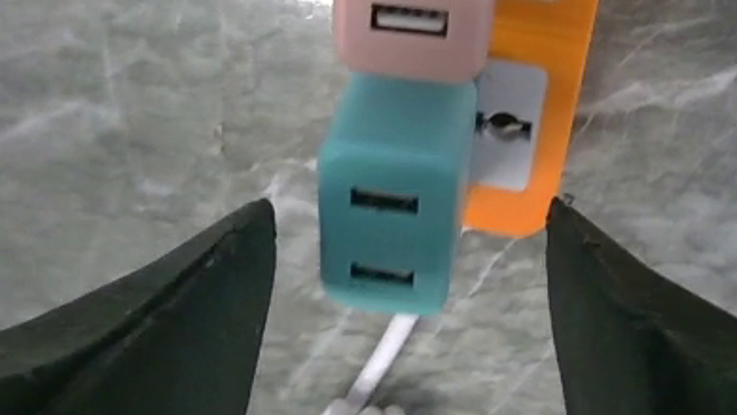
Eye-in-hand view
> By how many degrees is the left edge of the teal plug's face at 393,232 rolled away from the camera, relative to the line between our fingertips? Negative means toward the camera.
9
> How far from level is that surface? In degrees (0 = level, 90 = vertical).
2°
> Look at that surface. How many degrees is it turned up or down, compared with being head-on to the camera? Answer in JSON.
{"direction": "down", "degrees": 38}
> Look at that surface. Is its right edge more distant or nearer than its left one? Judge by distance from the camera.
nearer
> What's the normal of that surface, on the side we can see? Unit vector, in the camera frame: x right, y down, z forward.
(-0.24, 0.58, -0.78)
